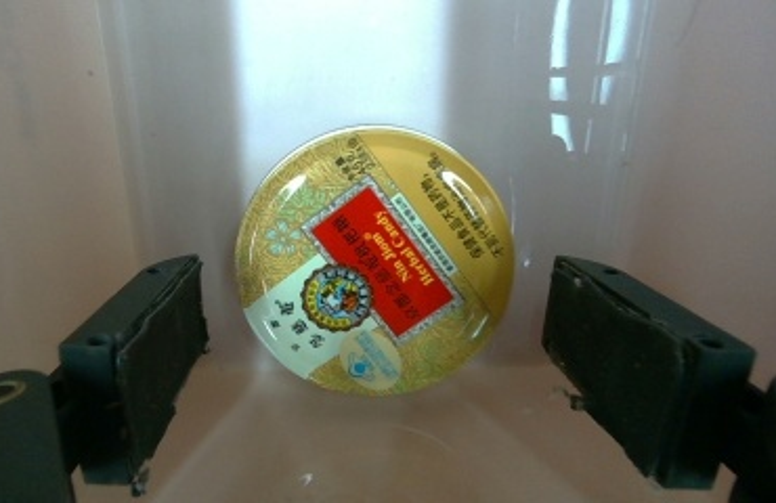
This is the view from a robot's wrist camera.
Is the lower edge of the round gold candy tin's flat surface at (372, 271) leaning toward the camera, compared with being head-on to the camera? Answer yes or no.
No.
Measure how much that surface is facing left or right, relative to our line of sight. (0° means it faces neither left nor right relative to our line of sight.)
Right by 3°.
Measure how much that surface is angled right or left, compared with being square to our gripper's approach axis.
Left by 2°.
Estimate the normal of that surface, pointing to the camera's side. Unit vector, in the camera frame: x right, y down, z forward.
[0.09, 0.25, -0.96]
